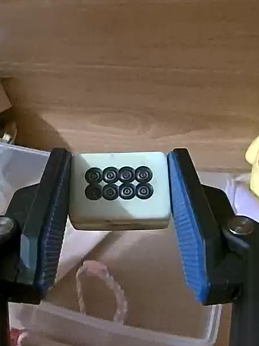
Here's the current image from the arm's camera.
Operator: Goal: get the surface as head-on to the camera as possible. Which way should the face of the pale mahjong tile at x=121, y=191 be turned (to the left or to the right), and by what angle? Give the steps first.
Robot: Normal (right, down, forward): x=-0.03, y=-0.27, z=-0.96
Result: turn it right by 3 deg
